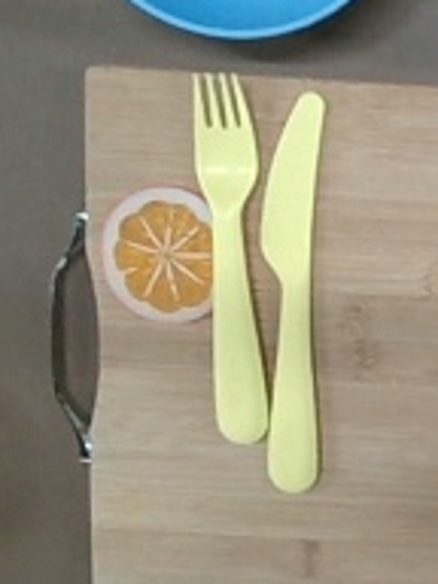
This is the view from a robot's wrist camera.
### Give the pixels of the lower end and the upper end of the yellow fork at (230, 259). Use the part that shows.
(241, 443) and (221, 74)

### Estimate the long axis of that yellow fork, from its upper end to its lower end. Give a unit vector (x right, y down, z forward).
[0.05, 0.98, 0.17]

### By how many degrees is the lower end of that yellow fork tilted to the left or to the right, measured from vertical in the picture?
To the right by 3°.

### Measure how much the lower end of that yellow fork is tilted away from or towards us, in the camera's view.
Away from us by 9°.

